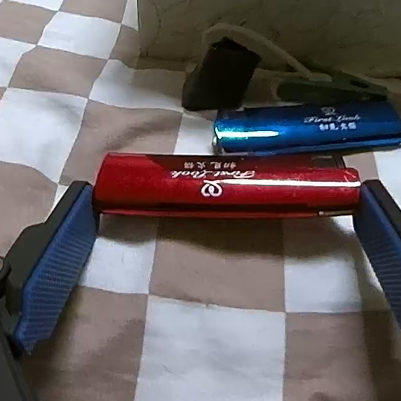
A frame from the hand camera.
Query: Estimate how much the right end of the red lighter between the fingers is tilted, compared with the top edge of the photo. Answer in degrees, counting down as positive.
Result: 2
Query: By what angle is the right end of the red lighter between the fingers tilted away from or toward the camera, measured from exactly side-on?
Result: Toward the camera by 2°.
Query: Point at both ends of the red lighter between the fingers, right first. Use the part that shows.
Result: (360, 187) and (93, 180)
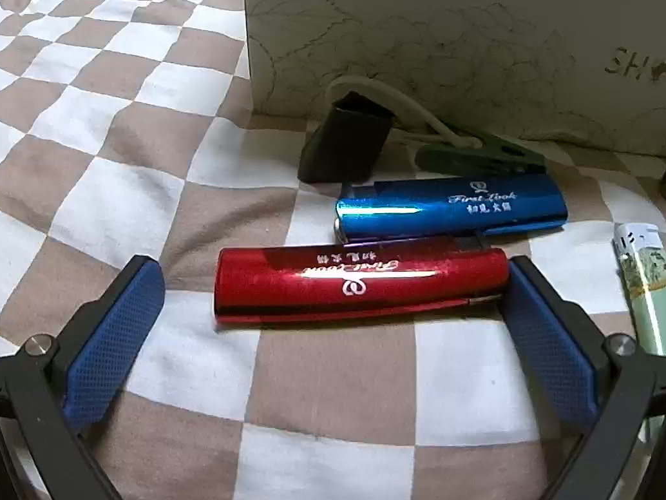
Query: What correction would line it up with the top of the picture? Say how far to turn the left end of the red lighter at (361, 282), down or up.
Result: Turn it up by 4°.
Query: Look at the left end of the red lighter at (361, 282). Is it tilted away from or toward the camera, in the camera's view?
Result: Toward the camera.
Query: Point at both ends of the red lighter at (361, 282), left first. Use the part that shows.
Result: (212, 286) and (509, 265)
